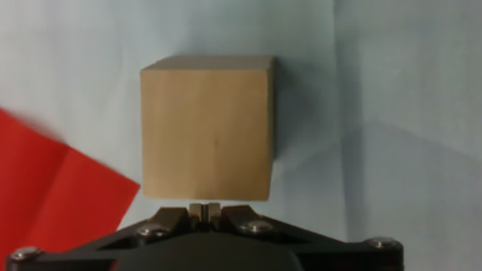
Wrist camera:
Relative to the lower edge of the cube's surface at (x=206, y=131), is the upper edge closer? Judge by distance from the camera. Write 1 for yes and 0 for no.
1
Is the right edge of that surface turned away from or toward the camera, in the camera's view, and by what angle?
Toward the camera by 7°.
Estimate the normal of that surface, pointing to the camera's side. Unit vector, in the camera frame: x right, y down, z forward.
(-0.05, 0.24, -0.97)
